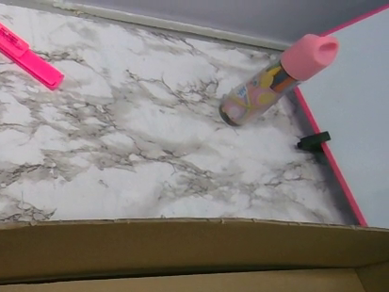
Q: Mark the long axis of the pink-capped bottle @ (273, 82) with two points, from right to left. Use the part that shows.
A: (334, 36) and (223, 120)
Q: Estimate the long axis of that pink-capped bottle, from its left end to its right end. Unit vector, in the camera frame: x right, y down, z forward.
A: (0.63, -0.49, -0.60)
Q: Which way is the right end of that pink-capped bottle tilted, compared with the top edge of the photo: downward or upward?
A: up
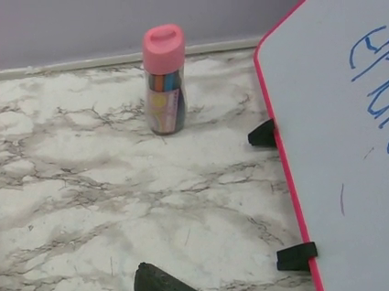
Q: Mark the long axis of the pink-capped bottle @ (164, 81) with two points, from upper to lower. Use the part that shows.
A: (161, 25) and (167, 134)
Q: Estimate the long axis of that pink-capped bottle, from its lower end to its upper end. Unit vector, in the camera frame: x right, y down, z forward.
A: (-0.01, -0.69, -0.73)
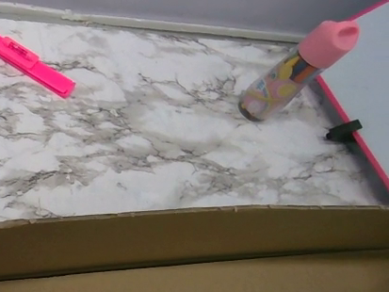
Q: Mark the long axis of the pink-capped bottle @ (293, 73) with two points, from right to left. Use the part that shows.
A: (353, 20) and (245, 116)
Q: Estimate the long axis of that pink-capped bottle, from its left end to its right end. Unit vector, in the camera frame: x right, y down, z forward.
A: (0.54, -0.56, -0.63)
